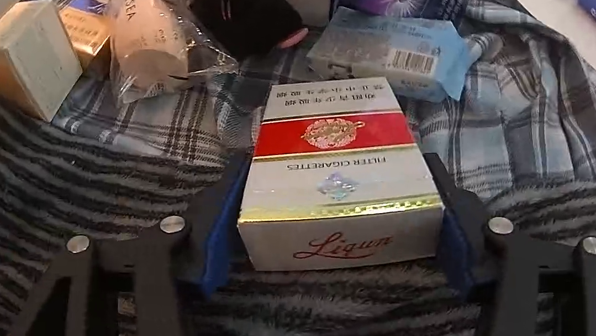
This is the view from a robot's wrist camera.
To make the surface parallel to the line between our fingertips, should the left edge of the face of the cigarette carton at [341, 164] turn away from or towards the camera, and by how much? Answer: turn it towards the camera by 4°
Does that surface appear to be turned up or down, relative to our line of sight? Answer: up
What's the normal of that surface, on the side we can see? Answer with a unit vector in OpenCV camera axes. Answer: x=-0.12, y=-0.73, z=-0.67
